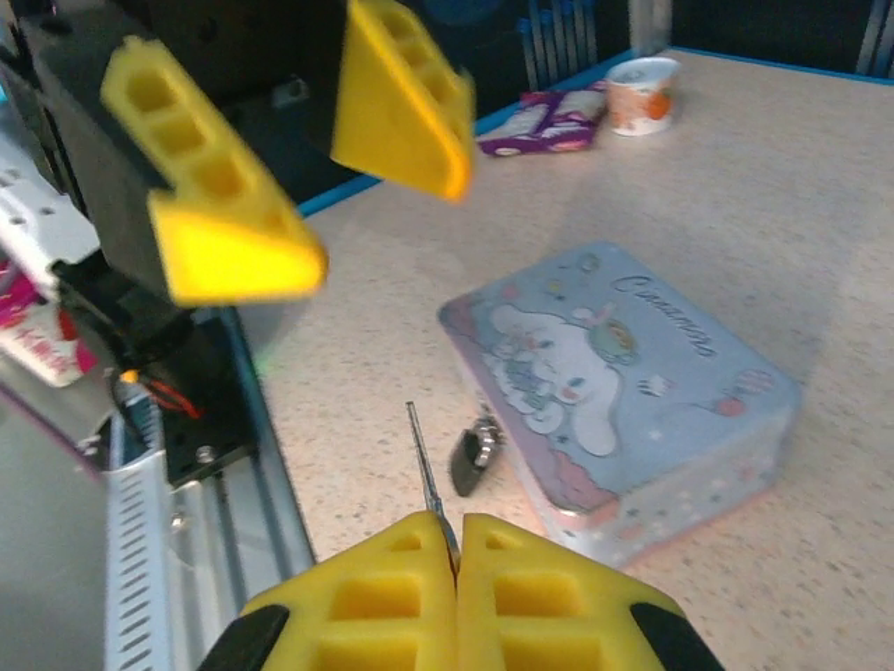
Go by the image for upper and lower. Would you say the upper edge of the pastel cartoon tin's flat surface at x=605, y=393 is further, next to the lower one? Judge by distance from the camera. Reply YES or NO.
YES
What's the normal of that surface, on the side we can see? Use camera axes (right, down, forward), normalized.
(-0.25, -0.73, -0.64)
